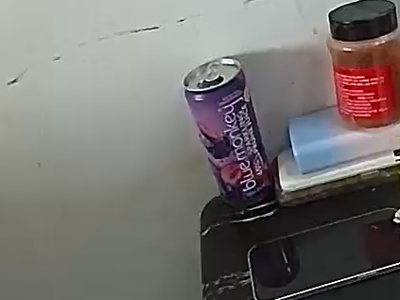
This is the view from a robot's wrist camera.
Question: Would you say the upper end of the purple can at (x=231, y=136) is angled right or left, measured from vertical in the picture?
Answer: Left.

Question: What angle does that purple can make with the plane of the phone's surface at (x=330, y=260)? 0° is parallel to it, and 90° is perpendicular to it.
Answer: 87°.

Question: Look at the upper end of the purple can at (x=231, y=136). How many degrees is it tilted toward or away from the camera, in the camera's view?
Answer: 31° toward.

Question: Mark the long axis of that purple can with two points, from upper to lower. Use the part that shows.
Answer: (x=209, y=61) and (x=255, y=211)

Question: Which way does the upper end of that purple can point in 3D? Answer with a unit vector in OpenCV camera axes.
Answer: x=-0.31, y=-0.80, z=-0.51

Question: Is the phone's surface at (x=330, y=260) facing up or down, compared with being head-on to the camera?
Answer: Up.

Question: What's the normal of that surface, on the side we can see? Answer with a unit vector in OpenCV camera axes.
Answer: x=-0.31, y=-0.78, z=-0.55

